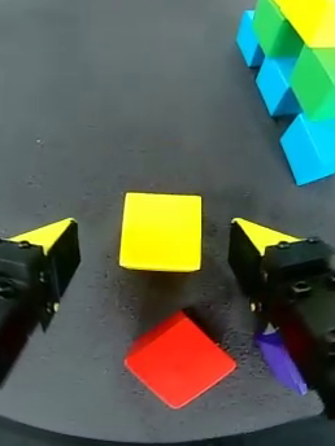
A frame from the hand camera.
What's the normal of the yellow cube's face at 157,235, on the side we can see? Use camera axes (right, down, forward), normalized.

x=0.01, y=-0.20, z=-0.98

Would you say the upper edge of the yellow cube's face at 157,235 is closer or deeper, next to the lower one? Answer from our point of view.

Deeper

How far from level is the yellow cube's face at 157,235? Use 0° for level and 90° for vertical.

1 deg

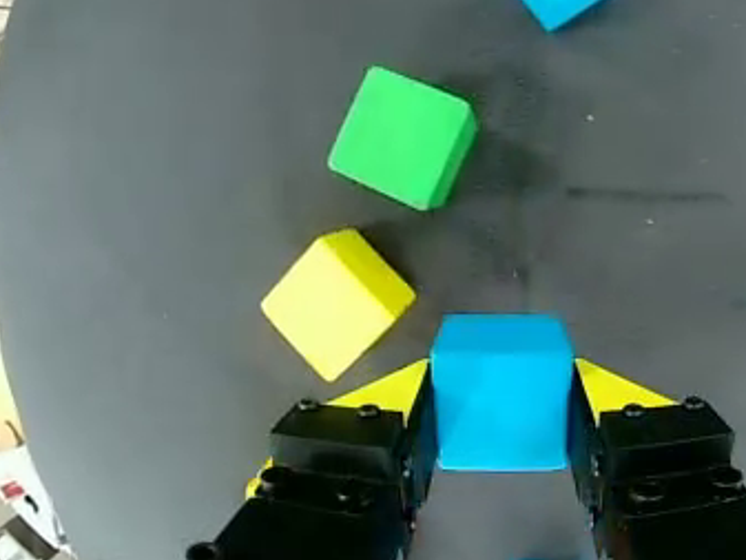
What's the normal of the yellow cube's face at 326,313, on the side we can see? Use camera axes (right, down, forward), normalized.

x=-0.30, y=0.21, z=-0.93

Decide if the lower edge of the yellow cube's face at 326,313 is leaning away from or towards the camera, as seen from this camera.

Away from the camera

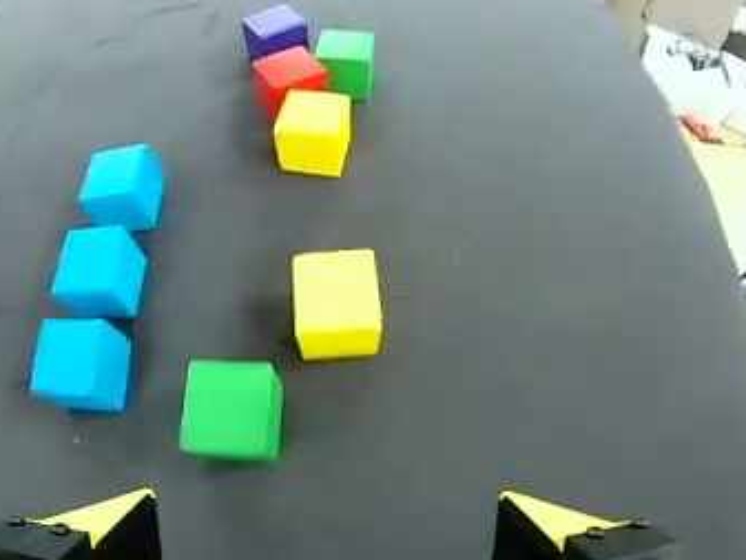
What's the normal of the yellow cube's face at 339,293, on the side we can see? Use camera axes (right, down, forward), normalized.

x=0.06, y=-0.47, z=-0.88

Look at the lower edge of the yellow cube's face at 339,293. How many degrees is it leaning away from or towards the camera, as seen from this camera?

26 deg towards the camera

